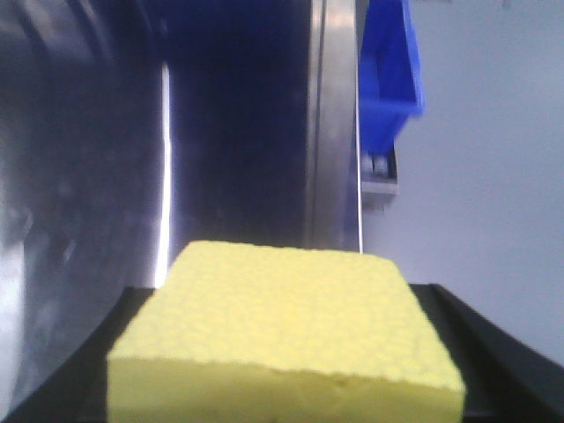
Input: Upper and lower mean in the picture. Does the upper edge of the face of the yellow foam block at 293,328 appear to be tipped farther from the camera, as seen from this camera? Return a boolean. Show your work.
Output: Normal (right, down, forward): x=0.07, y=-0.94, z=-0.34
Result: True
